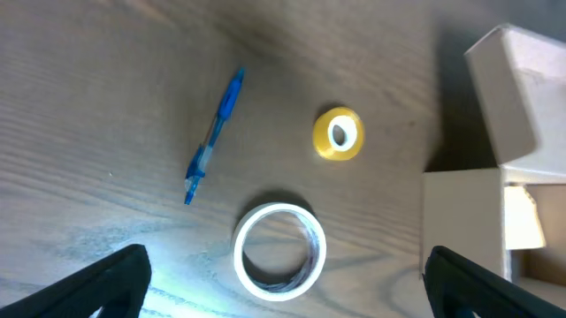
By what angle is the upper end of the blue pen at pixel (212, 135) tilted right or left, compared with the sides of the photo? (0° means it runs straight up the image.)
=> Right by 25 deg.
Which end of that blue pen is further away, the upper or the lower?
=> The upper end.
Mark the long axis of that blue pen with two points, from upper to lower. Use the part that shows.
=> (243, 69) and (181, 202)
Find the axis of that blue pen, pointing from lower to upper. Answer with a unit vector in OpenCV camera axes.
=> (0.37, -0.91, 0.17)
